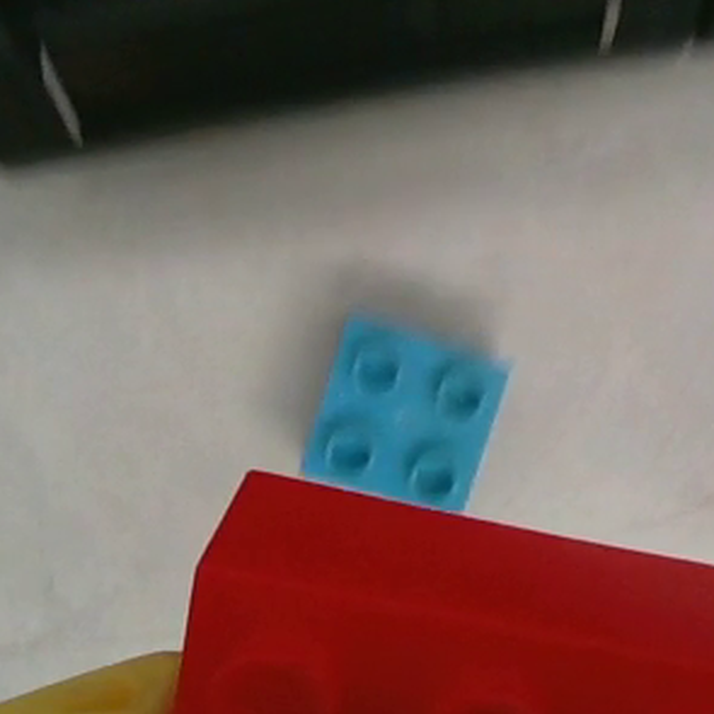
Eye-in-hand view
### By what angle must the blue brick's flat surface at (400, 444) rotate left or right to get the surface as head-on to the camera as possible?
turn it 6 degrees left

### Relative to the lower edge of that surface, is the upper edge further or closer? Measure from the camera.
closer

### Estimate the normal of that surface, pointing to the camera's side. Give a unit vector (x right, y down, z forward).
[0.05, 0.09, -0.99]

